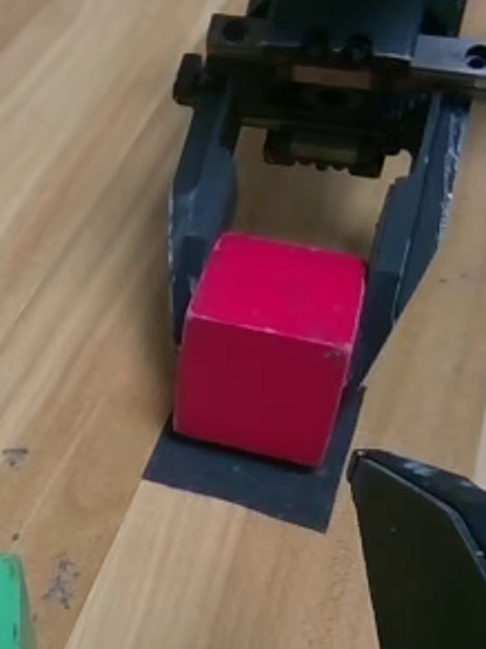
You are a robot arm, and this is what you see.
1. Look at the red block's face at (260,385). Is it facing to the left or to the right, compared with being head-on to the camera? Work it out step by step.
Normal (right, down, forward): (-0.24, 0.58, -0.78)
Result: To the left
